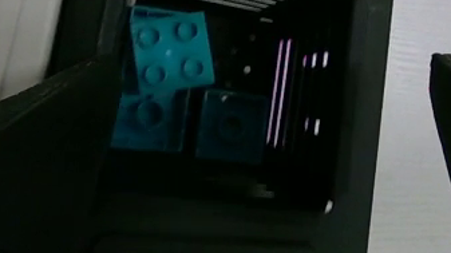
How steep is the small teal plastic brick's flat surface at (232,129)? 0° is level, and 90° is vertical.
5°

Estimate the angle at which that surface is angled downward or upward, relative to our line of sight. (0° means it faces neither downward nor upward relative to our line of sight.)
0°

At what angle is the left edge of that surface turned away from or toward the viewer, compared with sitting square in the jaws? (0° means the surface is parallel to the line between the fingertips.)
16° toward the viewer

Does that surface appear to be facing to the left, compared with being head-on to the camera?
No

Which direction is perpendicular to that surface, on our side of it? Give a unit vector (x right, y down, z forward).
(0.16, 0.00, -0.99)

